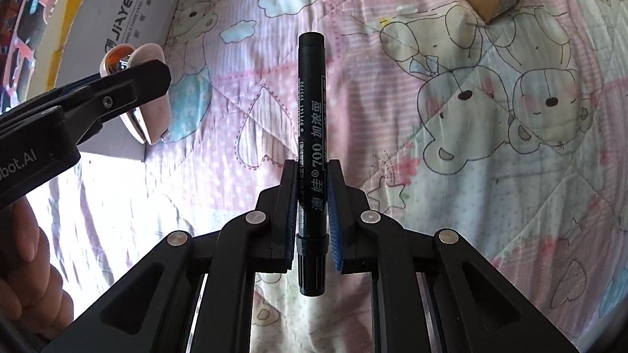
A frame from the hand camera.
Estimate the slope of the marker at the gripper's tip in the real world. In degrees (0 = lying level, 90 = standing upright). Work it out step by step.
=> Ends: lower 313,297; upper 311,32
Axis, upper to lower (right, down, forward): x=0.01, y=1.00, z=0.06
Up: x=-0.27, y=0.03, z=-0.96
Result: 1 degree
